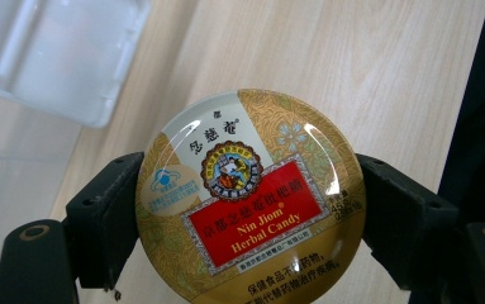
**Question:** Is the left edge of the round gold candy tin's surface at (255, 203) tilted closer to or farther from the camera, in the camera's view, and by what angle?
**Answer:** 6 degrees closer

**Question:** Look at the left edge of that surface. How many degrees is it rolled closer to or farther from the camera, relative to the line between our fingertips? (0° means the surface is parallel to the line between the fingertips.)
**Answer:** 1 degree farther

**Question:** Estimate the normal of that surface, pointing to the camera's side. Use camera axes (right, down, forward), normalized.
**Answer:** [0.05, -0.02, -1.00]

